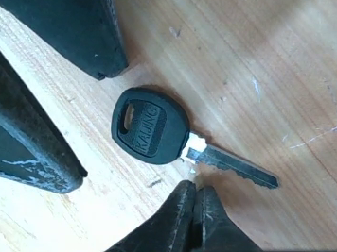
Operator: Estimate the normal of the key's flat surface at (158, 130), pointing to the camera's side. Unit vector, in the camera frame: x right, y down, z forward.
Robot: [-0.34, 0.25, -0.91]
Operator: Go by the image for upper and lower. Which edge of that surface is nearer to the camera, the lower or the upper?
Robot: Upper.
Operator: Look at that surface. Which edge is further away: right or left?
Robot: Left.
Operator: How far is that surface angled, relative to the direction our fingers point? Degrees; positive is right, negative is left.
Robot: -15
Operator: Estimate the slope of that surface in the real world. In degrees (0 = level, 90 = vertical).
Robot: 6 degrees.
